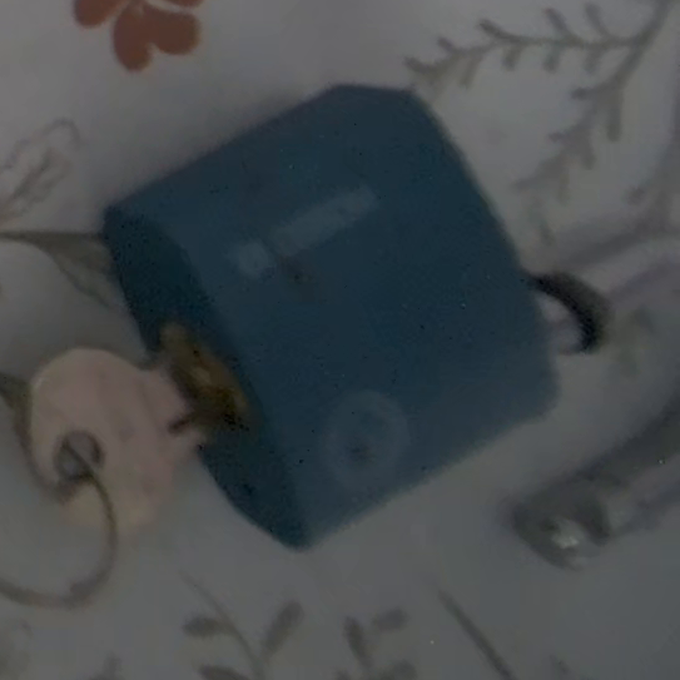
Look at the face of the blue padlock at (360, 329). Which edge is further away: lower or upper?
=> Lower
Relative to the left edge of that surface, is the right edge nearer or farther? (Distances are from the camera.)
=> Farther
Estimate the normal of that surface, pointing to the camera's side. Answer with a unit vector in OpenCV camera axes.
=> (0.71, 0.26, -0.65)
